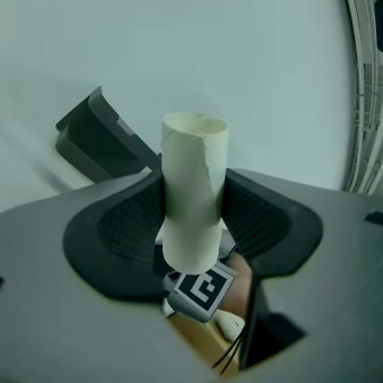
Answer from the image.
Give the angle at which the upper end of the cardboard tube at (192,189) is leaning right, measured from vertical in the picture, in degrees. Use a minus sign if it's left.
2
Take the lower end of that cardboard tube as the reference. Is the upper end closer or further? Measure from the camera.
Closer.
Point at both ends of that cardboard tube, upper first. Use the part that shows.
(195,114) and (189,274)
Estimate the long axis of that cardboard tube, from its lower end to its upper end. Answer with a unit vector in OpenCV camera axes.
(0.02, -0.75, -0.66)
